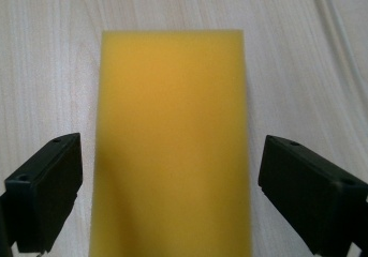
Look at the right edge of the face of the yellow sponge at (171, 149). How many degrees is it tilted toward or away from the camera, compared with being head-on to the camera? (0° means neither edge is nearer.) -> 3° away
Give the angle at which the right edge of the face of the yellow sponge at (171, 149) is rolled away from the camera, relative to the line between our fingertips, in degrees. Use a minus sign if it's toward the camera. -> -4
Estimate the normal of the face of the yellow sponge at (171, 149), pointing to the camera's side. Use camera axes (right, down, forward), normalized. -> (0.10, -0.15, -0.98)
